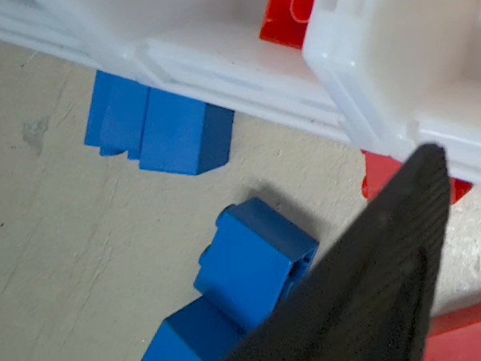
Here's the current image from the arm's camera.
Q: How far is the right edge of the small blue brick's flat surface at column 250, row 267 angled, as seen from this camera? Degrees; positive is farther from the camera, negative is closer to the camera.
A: -43
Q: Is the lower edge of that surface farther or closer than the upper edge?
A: Farther
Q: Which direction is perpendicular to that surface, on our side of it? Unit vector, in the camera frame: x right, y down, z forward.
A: (-0.68, 0.20, -0.71)
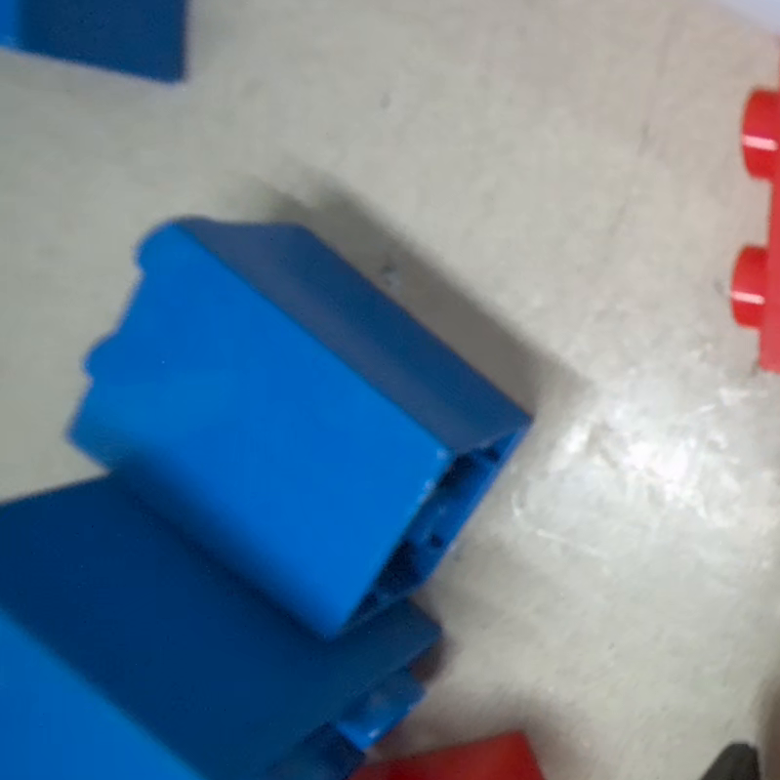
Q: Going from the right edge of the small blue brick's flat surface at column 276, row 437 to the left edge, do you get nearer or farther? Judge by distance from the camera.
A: Farther
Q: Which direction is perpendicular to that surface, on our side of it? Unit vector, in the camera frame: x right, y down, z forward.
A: (-0.65, 0.21, -0.73)
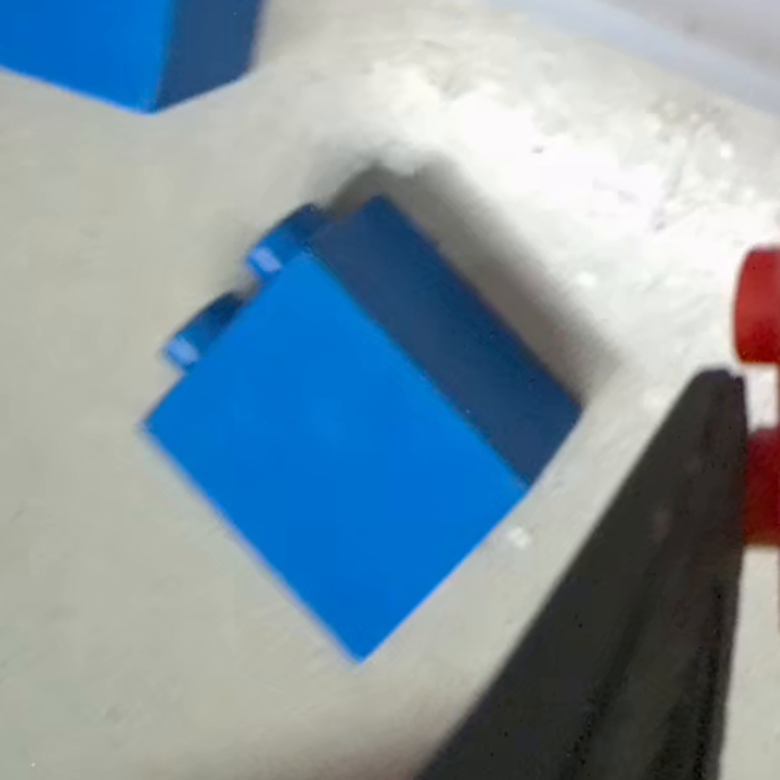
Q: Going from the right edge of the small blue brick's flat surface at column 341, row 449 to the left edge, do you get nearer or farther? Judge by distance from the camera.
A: Farther
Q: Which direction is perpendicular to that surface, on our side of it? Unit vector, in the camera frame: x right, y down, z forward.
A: (-0.49, 0.44, -0.75)
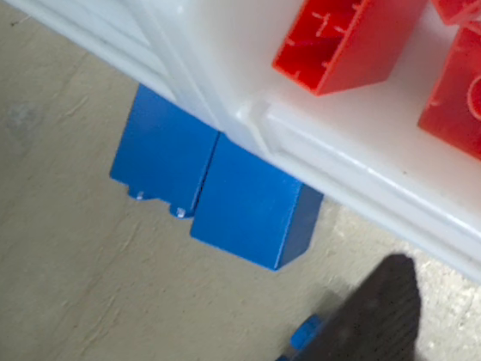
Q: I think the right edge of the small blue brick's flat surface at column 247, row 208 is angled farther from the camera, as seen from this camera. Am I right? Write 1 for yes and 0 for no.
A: 0
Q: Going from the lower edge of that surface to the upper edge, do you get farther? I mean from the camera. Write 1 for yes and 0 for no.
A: 0
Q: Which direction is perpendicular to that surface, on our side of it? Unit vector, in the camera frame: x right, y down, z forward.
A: (-0.58, 0.17, -0.79)
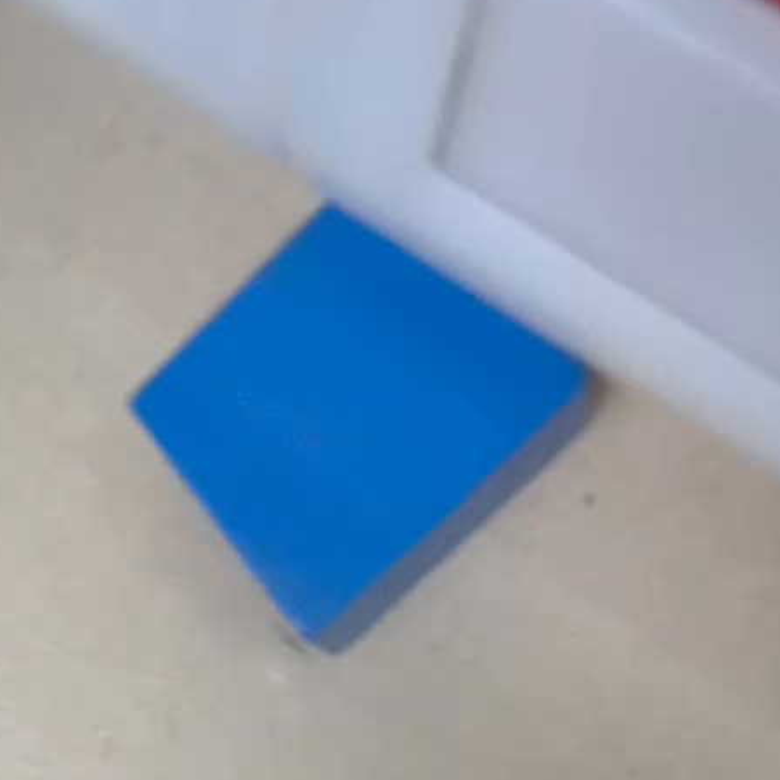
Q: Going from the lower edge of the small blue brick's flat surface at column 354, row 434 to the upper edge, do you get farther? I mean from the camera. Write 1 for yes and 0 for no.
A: 1
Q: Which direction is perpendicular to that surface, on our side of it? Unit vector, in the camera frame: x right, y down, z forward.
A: (-0.18, -0.27, -0.95)
